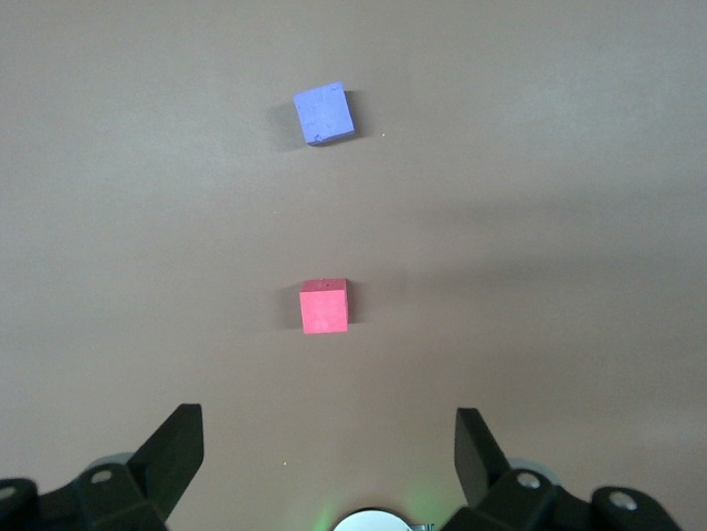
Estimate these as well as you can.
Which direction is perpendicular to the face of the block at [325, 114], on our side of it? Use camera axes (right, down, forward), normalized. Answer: x=0.00, y=0.19, z=-0.98
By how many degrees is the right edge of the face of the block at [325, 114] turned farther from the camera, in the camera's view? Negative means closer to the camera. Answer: -4
